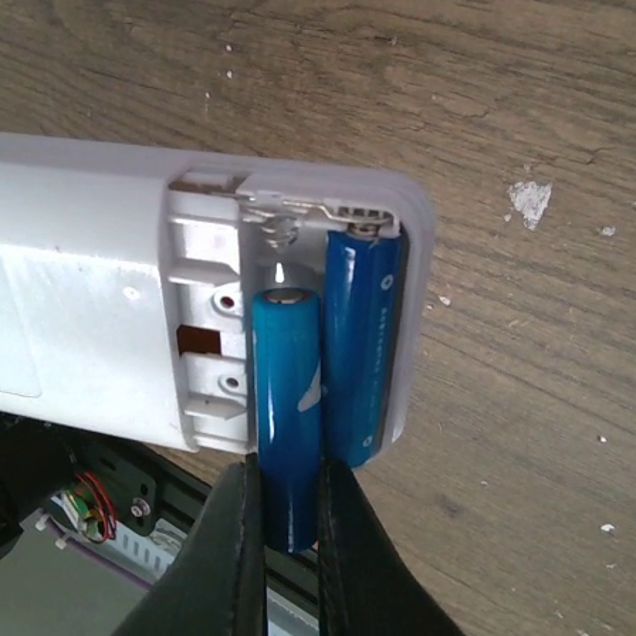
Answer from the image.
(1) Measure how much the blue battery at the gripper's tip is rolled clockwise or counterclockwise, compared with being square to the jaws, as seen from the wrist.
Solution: 0°
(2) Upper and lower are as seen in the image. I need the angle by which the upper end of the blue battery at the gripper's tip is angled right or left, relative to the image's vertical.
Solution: left by 1°
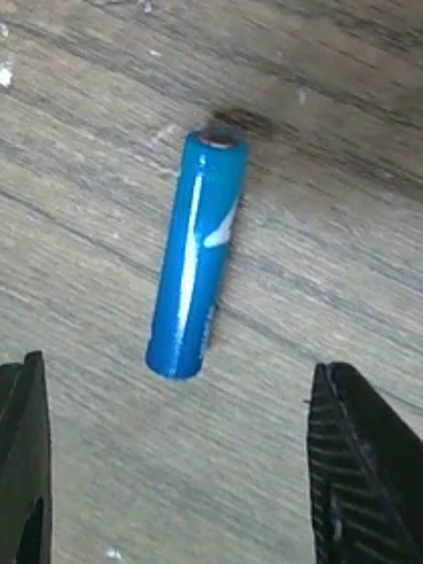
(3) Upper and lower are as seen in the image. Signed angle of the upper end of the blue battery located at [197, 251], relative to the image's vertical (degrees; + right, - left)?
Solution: 10
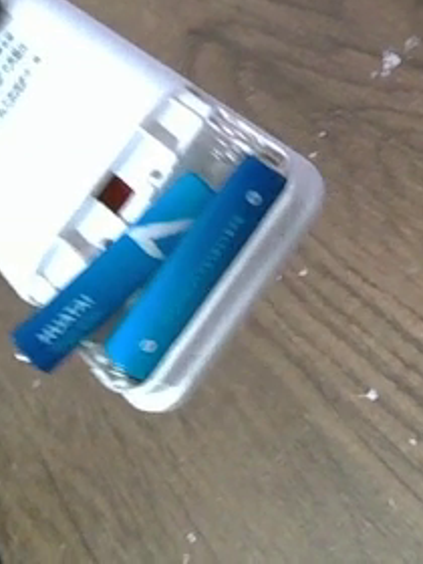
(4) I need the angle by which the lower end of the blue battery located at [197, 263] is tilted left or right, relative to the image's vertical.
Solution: left by 35°
